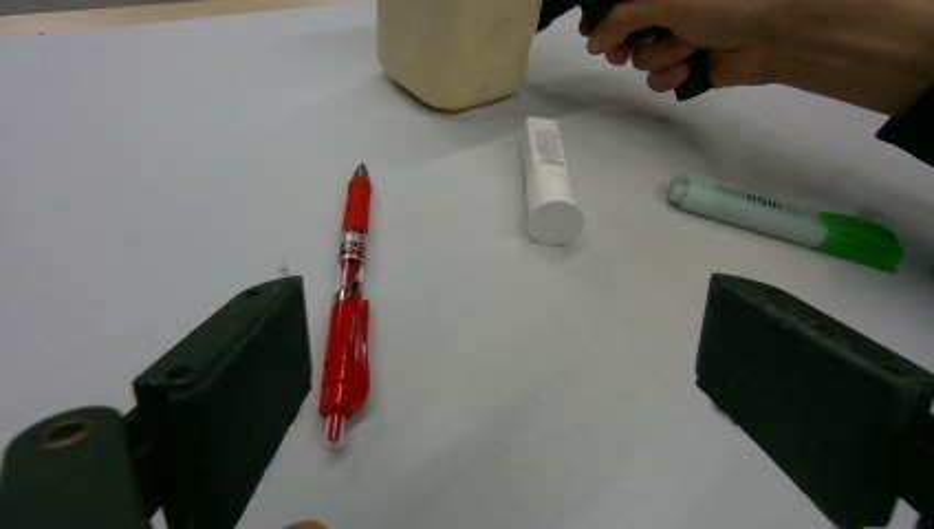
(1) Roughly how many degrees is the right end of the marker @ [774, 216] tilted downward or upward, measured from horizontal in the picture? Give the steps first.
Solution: Ends: right [903, 254]; left [670, 185]
Result: 16° down
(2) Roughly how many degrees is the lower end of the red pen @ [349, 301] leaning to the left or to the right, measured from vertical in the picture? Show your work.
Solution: Ends: lower [339, 446]; upper [359, 163]
Result: 4° left
